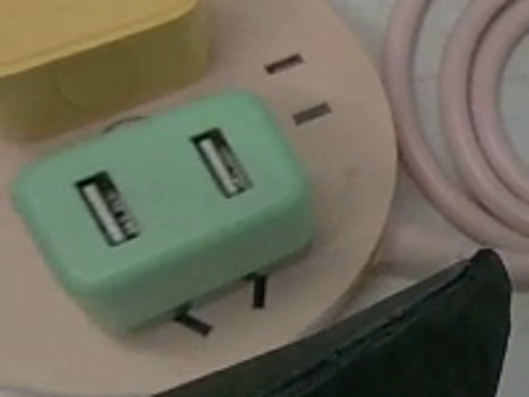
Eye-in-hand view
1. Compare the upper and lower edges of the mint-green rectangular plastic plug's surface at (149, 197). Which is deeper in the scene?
upper
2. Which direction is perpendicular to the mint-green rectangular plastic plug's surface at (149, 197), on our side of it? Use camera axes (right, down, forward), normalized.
(-0.03, -0.22, -0.97)
